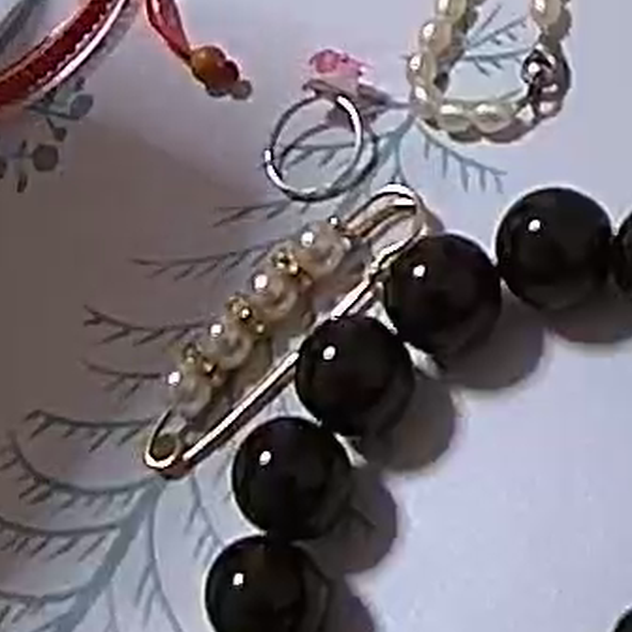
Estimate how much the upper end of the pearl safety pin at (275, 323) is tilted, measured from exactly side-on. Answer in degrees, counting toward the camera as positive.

-2

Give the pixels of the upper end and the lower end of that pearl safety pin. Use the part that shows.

(410, 185) and (145, 465)

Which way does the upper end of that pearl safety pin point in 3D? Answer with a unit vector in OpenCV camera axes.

(0.70, -0.71, 0.07)

